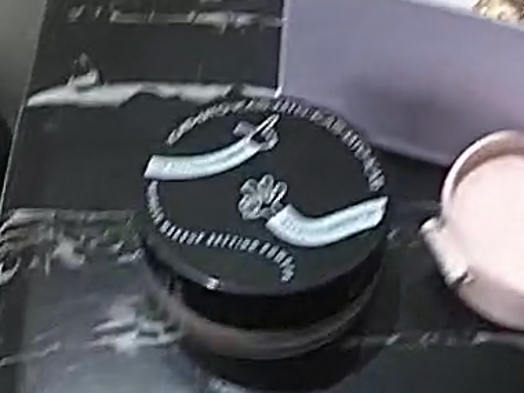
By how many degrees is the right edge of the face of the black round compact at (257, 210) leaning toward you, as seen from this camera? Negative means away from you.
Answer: -3
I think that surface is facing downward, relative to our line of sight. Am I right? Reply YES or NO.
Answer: NO
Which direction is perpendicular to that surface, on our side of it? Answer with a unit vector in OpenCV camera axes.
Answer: [0.04, -0.64, -0.77]
